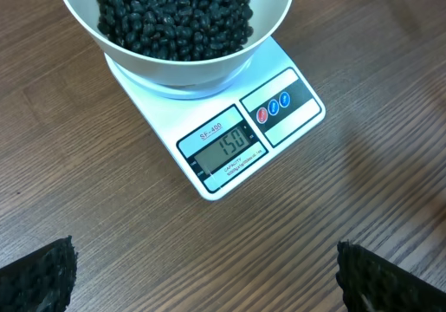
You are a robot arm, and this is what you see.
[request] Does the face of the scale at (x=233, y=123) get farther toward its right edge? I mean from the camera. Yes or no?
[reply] yes
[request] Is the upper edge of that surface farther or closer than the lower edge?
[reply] farther
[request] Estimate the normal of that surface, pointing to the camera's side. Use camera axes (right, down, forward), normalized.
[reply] x=0.21, y=-0.16, z=-0.96
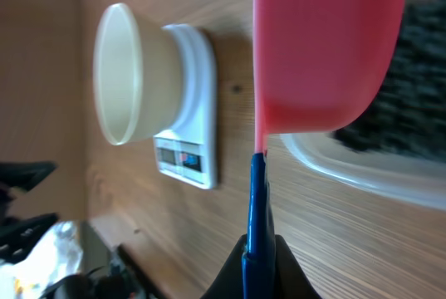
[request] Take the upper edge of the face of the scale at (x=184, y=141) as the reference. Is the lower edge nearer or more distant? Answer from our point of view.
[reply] more distant
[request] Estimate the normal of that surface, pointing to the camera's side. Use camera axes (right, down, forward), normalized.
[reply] x=-0.80, y=0.19, z=-0.56
